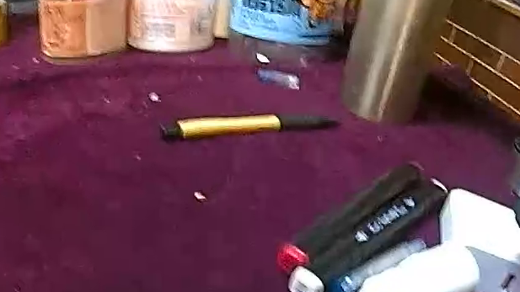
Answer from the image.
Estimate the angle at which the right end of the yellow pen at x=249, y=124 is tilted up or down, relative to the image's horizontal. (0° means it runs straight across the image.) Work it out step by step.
Ends: right x=338, y=123; left x=161, y=132
Result: up by 3 degrees
